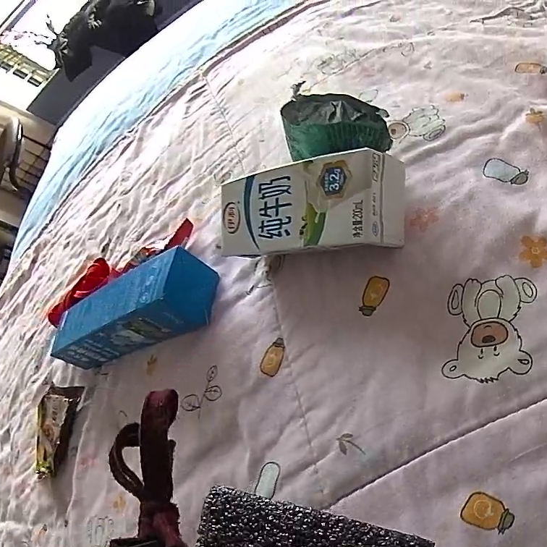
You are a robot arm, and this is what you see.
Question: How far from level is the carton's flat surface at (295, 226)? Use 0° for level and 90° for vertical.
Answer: 29 degrees

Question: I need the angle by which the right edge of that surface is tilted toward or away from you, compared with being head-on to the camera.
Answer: Toward me by 40 degrees

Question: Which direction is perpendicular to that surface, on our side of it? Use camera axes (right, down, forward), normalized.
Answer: (-0.68, 0.01, -0.73)

